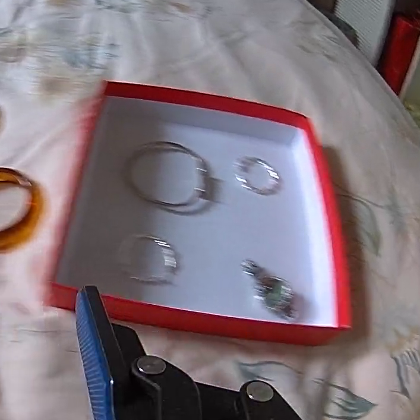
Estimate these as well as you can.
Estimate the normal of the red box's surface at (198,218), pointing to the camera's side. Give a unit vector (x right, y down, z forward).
x=0.25, y=-0.58, z=-0.77

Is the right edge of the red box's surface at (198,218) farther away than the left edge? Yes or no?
Yes.

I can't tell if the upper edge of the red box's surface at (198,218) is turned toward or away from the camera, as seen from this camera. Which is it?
Away from the camera.

